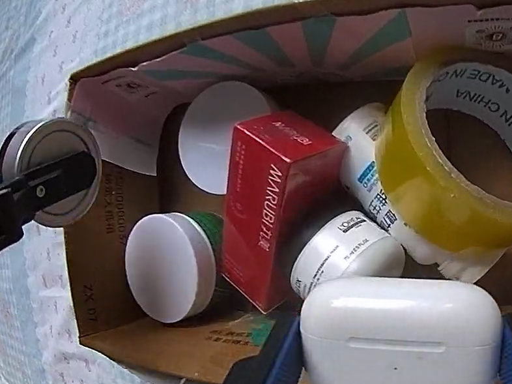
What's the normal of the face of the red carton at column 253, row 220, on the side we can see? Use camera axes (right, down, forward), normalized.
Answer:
[-0.74, 0.30, -0.60]
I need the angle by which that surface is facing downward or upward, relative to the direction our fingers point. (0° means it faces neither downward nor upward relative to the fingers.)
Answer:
down by 9°
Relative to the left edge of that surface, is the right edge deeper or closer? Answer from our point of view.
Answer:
closer
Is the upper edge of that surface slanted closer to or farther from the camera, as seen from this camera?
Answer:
closer
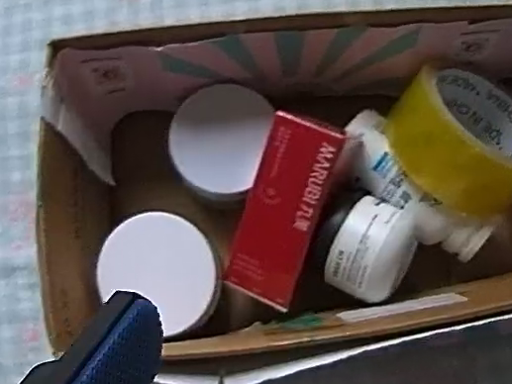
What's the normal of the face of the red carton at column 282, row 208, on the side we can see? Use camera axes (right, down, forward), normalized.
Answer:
[-0.39, 0.11, -0.92]
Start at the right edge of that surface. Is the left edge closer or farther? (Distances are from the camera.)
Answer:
farther
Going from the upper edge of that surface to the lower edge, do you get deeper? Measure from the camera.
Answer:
yep
